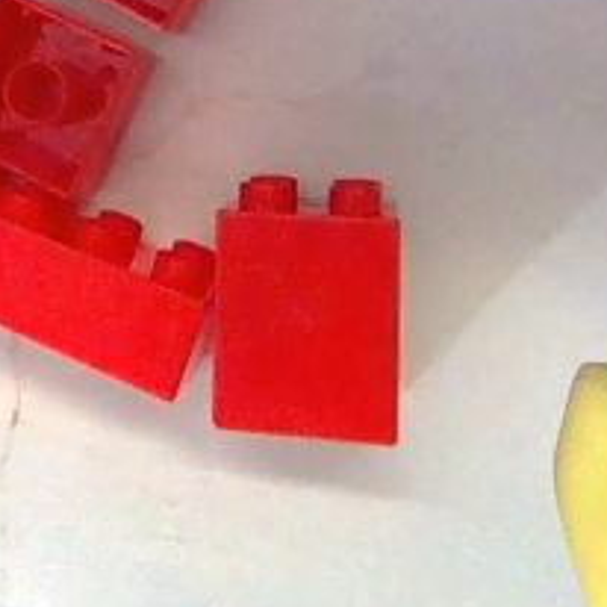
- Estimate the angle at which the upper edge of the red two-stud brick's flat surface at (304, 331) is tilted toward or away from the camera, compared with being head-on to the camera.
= 11° toward
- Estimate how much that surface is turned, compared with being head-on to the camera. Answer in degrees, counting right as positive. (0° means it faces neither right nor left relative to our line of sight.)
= -3
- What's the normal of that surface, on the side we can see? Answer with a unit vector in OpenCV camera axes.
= (-0.05, 0.16, -0.99)
